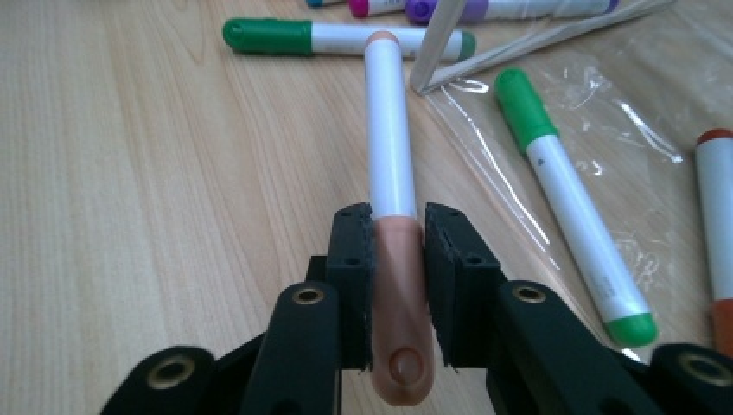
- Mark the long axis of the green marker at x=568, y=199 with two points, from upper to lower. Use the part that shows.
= x=504, y=71 and x=640, y=346
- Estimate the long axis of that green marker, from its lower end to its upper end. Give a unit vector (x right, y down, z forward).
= (-0.19, -0.87, 0.45)
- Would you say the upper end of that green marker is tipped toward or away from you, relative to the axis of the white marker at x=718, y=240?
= toward me
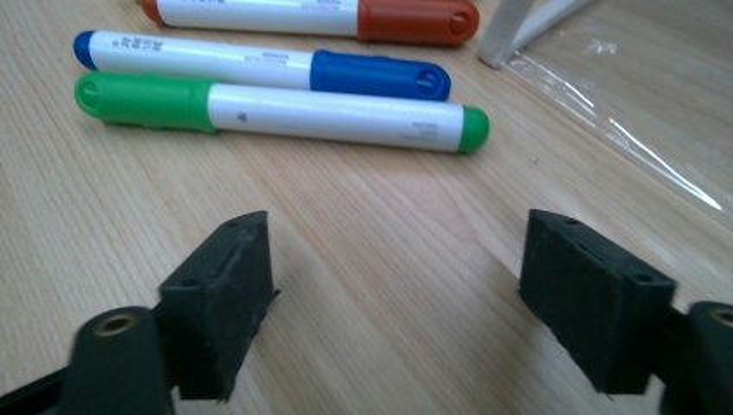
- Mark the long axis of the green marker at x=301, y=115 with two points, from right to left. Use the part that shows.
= x=488, y=130 and x=76, y=97
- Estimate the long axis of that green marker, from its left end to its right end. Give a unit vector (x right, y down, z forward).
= (0.99, 0.09, -0.04)
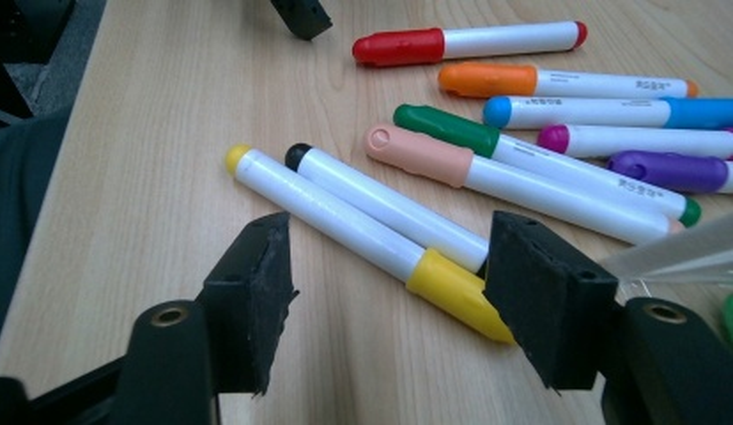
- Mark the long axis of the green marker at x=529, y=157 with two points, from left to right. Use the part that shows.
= x=395, y=109 and x=699, y=217
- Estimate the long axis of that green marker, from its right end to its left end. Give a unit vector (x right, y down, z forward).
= (-0.92, -0.37, 0.12)
